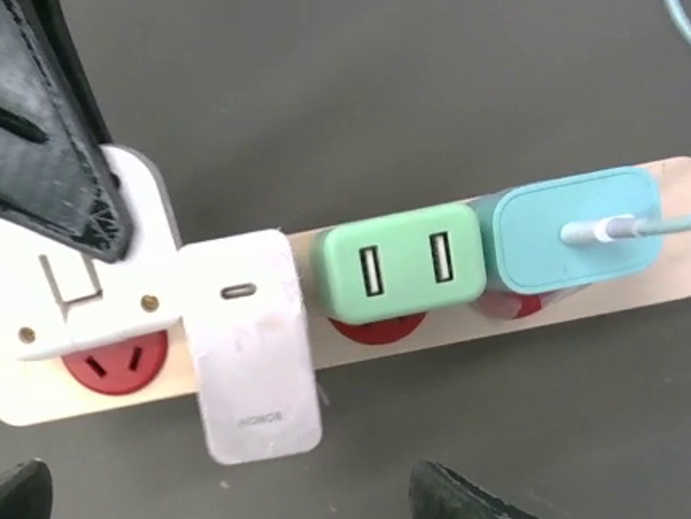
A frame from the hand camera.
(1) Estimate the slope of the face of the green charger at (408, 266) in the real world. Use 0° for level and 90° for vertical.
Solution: 20°
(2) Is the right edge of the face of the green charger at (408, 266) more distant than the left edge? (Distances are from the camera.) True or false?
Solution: True
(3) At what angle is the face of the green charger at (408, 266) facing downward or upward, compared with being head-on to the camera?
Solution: 4° up
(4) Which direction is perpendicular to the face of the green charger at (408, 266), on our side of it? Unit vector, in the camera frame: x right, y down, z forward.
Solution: (0.14, -0.09, -0.99)
